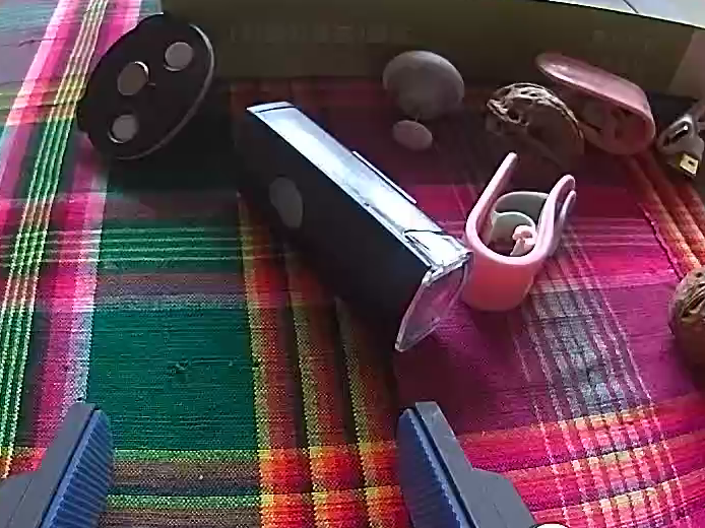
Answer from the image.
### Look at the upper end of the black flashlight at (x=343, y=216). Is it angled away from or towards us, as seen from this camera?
Away from us.

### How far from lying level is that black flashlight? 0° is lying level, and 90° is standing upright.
1°.

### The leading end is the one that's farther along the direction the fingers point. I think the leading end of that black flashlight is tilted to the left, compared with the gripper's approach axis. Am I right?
Yes.

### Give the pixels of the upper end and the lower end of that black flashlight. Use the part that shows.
(x=241, y=112) and (x=442, y=322)

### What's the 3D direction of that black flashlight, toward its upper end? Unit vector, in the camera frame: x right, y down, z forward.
[-0.60, -0.66, 0.45]

